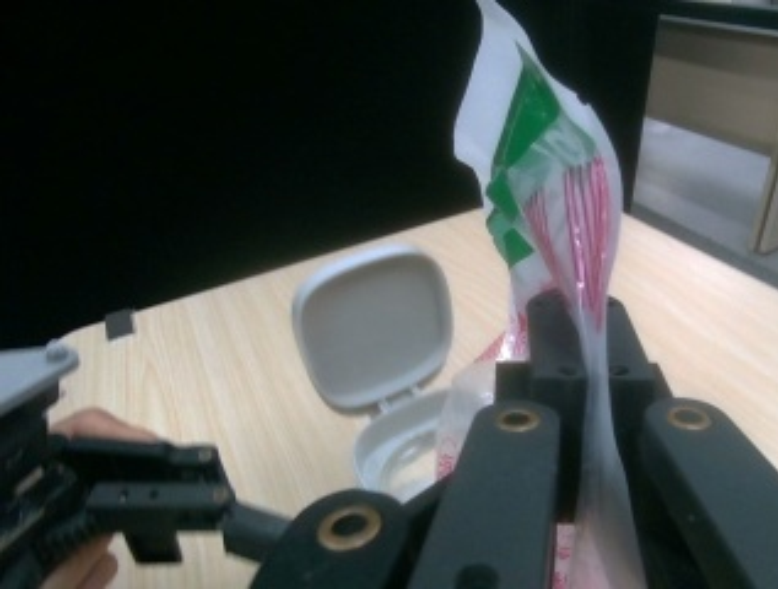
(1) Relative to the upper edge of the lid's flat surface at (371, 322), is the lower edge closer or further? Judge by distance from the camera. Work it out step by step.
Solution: Normal (right, down, forward): x=0.43, y=0.42, z=-0.80
Result: further
